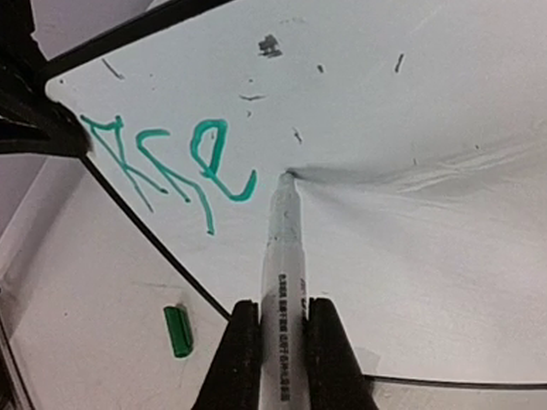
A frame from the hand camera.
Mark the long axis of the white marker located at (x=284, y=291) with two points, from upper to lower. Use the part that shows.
(x=284, y=173) and (x=283, y=409)
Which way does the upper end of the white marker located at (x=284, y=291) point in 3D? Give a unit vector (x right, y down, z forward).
x=0.02, y=-0.53, z=0.85
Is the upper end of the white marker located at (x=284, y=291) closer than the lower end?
Nope.
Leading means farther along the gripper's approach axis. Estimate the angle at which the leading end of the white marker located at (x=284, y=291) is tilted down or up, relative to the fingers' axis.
10 degrees down.
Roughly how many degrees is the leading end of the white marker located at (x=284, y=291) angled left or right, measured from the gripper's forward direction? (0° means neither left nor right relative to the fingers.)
0 degrees.
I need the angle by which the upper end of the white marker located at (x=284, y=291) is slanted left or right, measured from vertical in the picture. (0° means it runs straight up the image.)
0 degrees.
